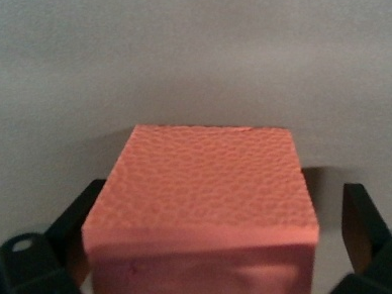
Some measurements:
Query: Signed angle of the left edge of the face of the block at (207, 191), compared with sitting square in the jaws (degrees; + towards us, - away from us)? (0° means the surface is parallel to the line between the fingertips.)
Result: 3
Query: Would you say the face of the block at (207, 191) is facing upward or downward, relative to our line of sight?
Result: upward
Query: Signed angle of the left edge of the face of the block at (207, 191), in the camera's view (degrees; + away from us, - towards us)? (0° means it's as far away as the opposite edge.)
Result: 1
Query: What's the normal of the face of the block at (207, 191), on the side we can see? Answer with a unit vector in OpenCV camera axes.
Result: x=-0.02, y=-0.86, z=-0.51
